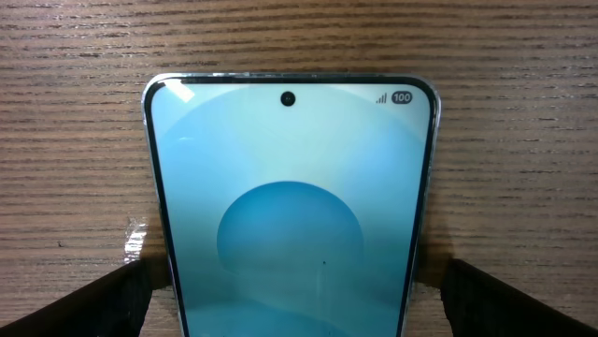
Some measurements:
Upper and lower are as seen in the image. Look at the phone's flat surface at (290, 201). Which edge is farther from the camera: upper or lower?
The lower edge
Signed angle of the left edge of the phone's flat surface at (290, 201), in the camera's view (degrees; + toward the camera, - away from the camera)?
-1
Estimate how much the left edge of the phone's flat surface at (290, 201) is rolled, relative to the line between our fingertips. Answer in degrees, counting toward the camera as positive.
0
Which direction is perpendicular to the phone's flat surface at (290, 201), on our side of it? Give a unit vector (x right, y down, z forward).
(0.00, 0.32, -0.95)
